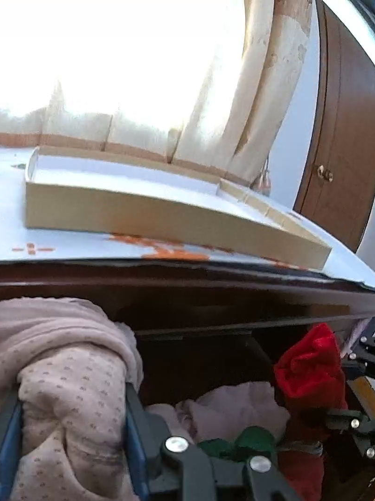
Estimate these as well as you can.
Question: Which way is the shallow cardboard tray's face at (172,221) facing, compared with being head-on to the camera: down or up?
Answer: Down

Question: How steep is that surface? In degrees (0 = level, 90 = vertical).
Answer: 88 degrees

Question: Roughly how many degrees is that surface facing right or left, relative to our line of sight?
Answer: Right by 24 degrees

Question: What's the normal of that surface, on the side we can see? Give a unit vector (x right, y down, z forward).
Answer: [0.41, 0.43, -0.81]

